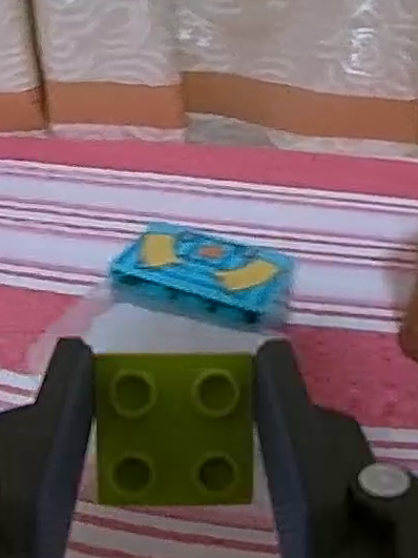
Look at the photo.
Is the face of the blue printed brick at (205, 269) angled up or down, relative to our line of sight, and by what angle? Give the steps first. Normal (right, down, forward): (0.03, -0.80, -0.59)
Result: 54° up.
